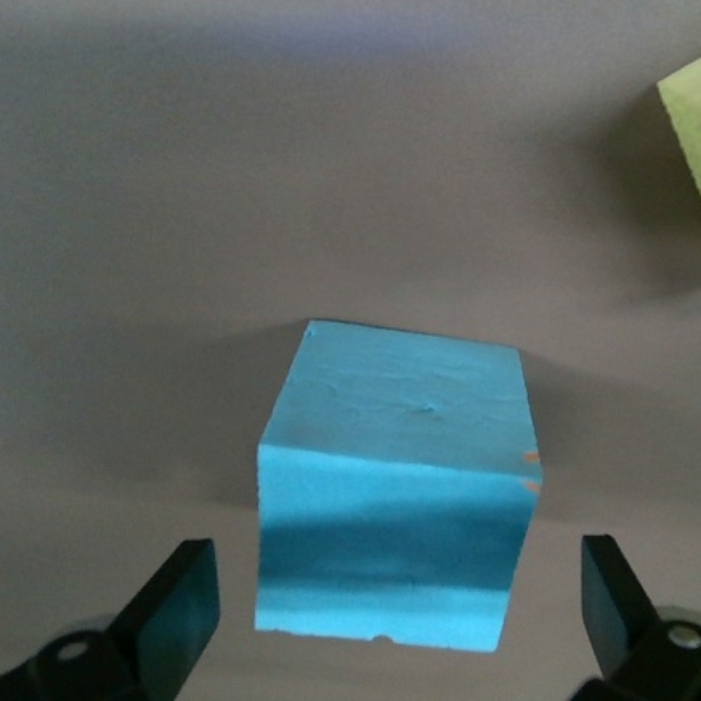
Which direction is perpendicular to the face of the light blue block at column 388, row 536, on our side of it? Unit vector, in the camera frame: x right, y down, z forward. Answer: [-0.14, 0.48, -0.87]
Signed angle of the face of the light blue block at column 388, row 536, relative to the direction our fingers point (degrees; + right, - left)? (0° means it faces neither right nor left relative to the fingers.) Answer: -2
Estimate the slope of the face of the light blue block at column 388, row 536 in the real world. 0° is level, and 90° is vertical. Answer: 4 degrees
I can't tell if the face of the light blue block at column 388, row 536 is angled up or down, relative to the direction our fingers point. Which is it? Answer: Down
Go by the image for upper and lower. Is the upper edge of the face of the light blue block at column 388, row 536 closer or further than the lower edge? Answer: Closer
